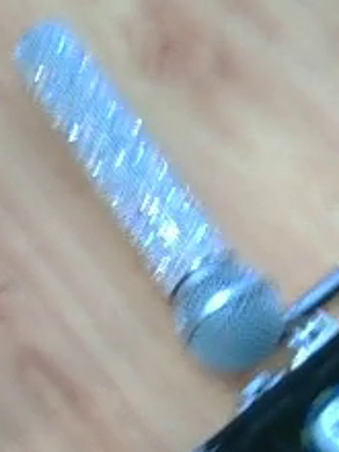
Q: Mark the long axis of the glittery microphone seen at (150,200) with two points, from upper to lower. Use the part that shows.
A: (35,27) and (259,364)
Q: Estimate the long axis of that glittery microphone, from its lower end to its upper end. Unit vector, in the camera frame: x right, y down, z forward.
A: x=-0.49, y=-0.72, z=0.50
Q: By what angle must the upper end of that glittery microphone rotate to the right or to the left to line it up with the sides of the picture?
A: Turn it right by 34 degrees
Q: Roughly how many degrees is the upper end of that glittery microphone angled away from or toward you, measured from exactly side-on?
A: Away by 34 degrees
